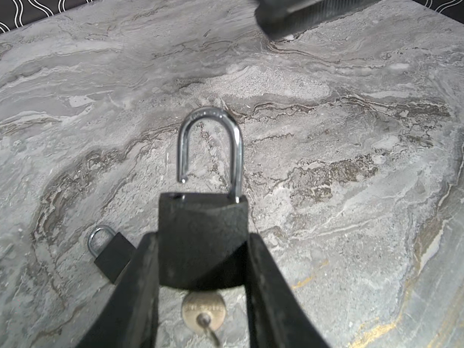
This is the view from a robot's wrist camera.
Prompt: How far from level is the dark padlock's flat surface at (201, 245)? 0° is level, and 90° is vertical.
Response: 38 deg

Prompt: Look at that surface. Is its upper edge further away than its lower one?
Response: nope

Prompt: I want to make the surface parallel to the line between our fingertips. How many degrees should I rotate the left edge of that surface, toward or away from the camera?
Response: turn it toward the camera by 1 deg

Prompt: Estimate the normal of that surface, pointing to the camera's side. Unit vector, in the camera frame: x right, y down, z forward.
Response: (0.09, 0.24, -0.97)

